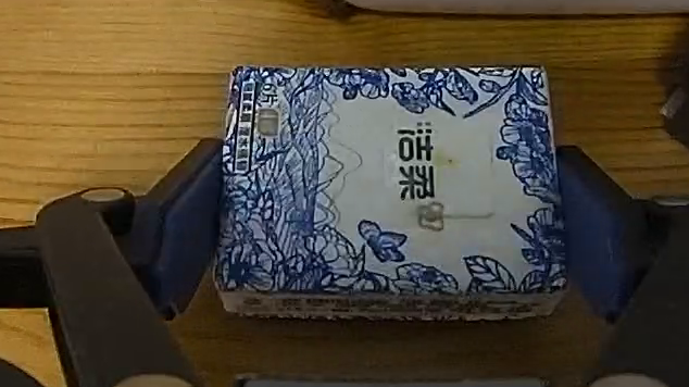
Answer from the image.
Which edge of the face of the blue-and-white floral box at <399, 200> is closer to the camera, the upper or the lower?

The lower edge

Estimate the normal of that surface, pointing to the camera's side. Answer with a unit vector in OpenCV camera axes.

[-0.01, -0.32, -0.95]

